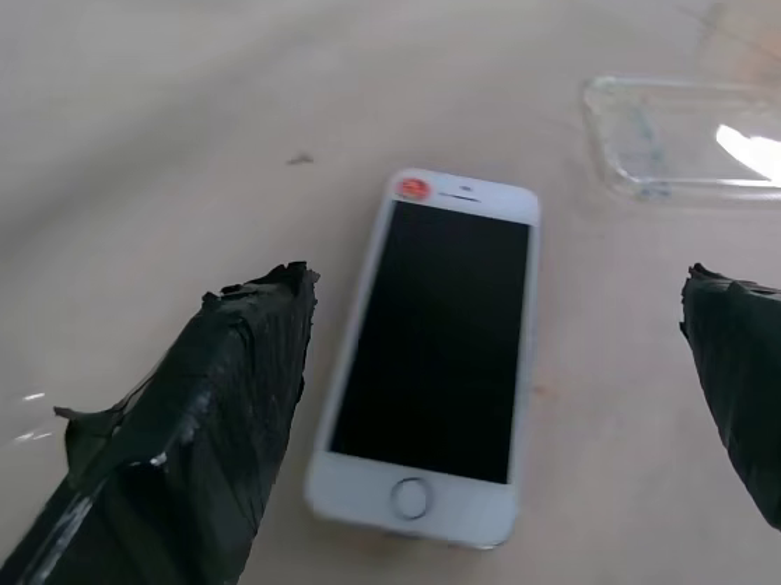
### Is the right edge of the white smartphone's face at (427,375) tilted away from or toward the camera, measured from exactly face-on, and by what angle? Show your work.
Normal (right, down, forward): [0.01, -0.48, -0.88]
Result: away by 4°

